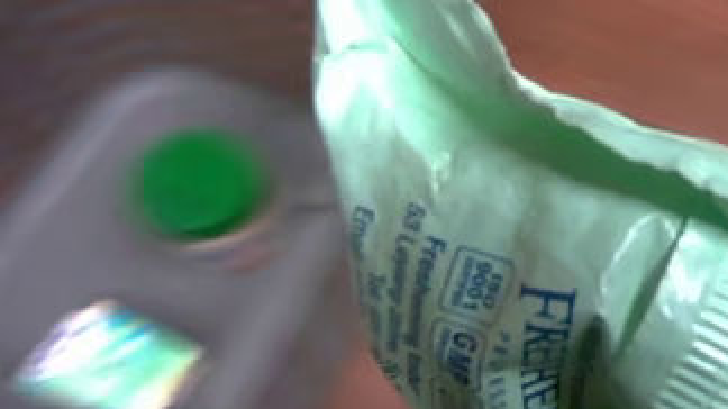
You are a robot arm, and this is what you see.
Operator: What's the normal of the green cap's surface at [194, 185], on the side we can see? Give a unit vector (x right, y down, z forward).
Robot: x=-0.20, y=-0.33, z=-0.92
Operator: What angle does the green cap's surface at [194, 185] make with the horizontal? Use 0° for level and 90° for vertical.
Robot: 4°
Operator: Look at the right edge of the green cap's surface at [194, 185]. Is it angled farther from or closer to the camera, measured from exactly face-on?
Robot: closer
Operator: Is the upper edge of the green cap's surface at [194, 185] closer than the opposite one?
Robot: no
